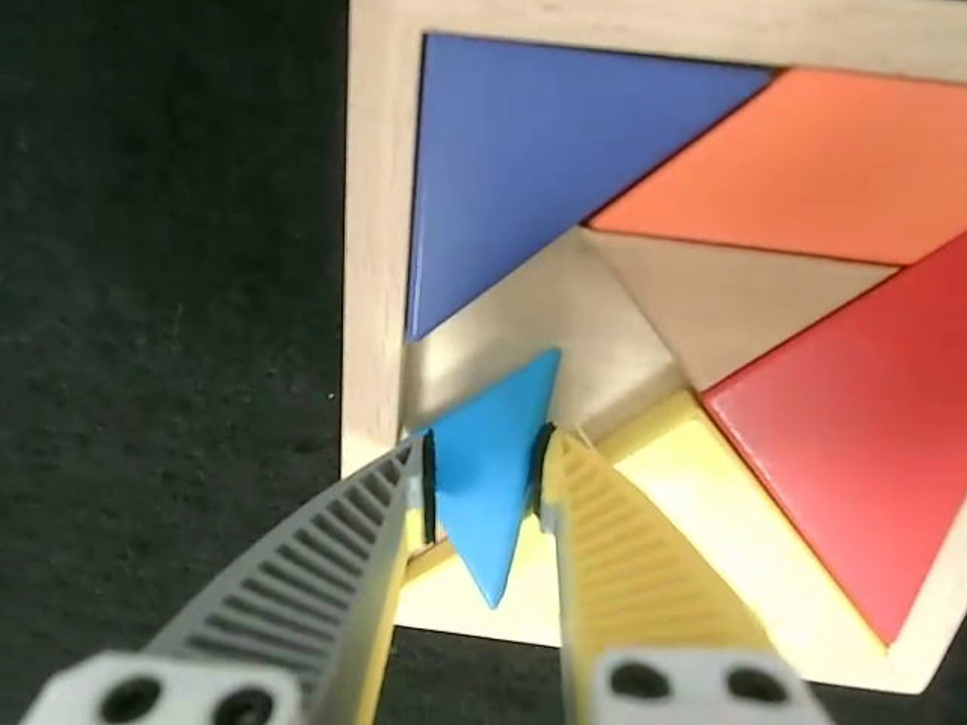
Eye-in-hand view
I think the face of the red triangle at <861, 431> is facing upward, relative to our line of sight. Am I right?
no
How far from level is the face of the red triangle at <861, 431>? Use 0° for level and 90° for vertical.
2°
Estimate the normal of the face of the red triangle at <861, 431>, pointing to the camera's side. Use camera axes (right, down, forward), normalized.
x=-0.06, y=0.42, z=-0.91
